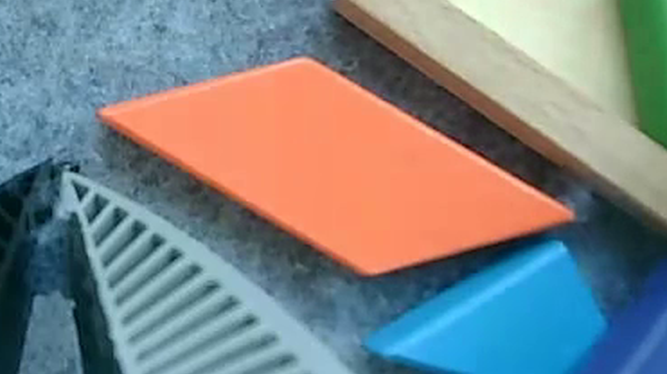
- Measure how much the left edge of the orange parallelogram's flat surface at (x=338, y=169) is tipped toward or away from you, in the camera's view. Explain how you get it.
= Normal (right, down, forward): x=0.29, y=0.06, z=-0.95
Result: 17° toward me.
